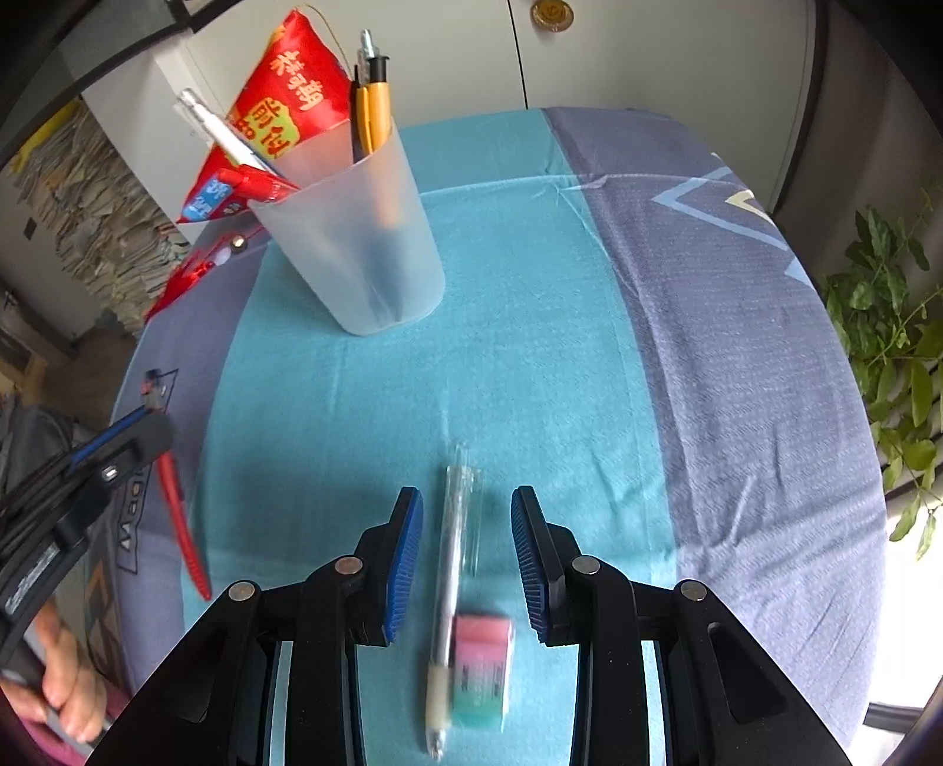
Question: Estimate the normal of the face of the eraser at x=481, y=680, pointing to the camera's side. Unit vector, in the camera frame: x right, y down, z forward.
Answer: (-0.20, -0.45, -0.87)

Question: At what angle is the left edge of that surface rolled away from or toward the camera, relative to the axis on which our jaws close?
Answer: away from the camera by 12°

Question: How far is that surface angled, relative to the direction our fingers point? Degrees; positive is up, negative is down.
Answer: 39

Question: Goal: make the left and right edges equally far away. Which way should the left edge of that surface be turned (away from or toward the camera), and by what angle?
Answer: turn it toward the camera by 11°

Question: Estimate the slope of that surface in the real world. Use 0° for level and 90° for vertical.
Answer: 1°

